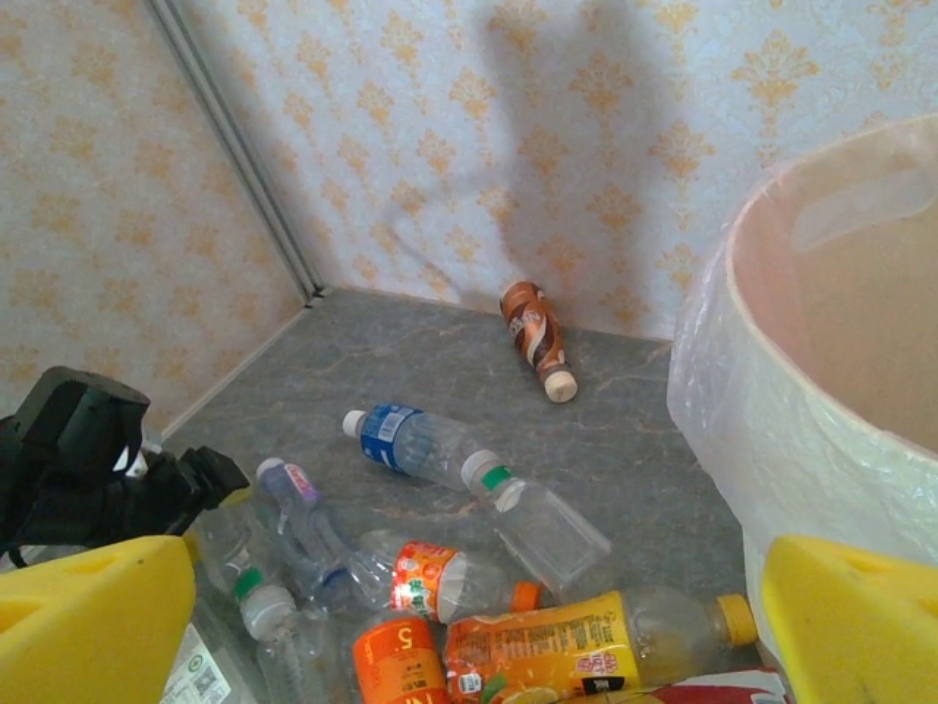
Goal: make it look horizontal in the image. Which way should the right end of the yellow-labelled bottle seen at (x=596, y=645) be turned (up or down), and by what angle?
turn it down by 8 deg

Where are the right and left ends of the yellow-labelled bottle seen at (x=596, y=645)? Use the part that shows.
(x=754, y=621) and (x=446, y=667)

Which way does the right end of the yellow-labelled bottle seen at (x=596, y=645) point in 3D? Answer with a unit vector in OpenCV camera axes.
x=0.98, y=-0.18, z=-0.08

